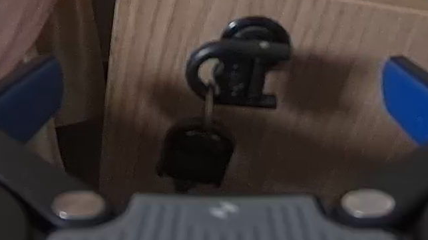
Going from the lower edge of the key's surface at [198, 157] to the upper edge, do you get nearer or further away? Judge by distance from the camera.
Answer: nearer
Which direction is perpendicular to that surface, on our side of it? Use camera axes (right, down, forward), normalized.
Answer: x=0.01, y=0.62, z=-0.78
